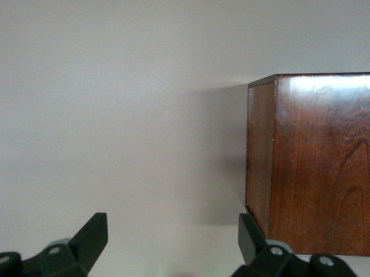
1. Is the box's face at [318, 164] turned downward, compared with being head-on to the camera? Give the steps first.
Normal (right, down, forward): (-0.05, 0.15, -0.99)
Result: Yes.
